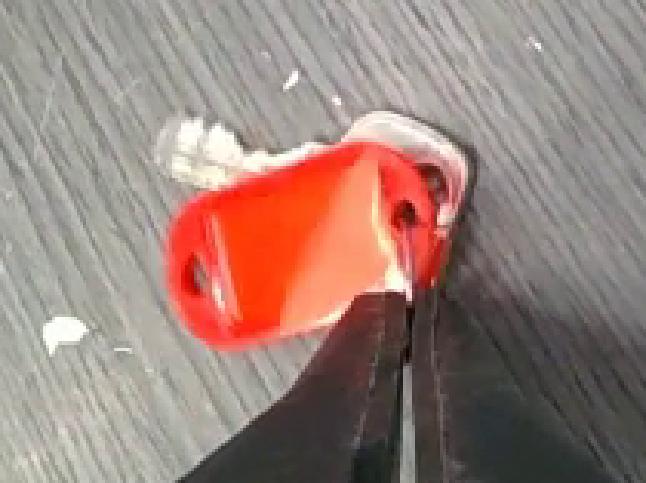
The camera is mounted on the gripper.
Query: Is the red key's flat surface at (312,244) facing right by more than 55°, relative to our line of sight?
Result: Nope.
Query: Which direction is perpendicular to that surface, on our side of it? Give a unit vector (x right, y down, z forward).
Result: [-0.54, 0.04, -0.84]
